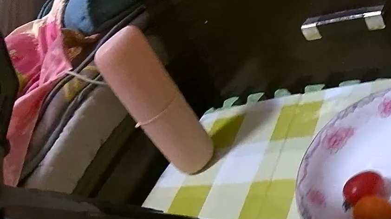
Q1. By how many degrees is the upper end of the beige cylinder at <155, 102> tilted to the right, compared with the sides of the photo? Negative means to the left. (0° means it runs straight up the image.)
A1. -35

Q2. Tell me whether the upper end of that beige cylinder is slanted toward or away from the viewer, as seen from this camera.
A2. Toward.

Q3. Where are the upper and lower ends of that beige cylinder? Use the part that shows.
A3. <112, 36> and <203, 167>

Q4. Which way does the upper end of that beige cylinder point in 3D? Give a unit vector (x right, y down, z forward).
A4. (-0.52, -0.75, -0.41)

